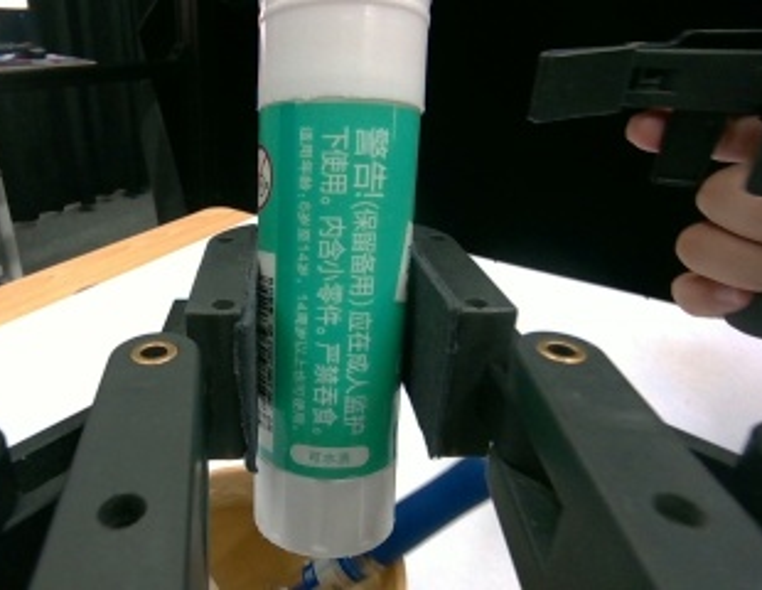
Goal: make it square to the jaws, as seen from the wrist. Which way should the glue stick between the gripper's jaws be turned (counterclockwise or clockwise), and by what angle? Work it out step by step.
Ends: upper (337, 0); lower (326, 557)
Axis, lower to upper (right, down, forward): [0.04, -0.97, -0.23]
Fingers: [-0.17, -0.30, 0.94]
Result: 0 deg.
